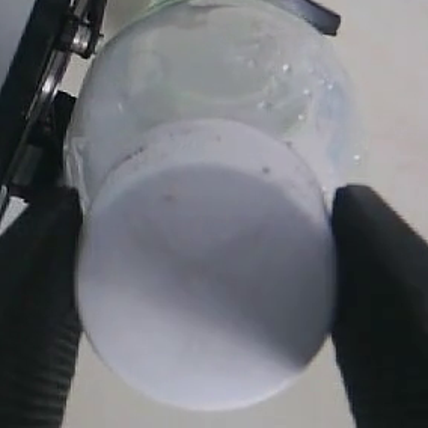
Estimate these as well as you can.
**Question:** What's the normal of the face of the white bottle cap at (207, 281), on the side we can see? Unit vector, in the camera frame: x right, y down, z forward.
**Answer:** [0.01, 0.36, -0.93]

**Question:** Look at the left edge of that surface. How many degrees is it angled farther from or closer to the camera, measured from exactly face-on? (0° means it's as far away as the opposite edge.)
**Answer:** 0°

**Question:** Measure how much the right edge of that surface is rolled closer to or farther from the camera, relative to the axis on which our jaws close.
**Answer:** Closer to the camera by 1°

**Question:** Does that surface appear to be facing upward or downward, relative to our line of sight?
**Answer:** Downward

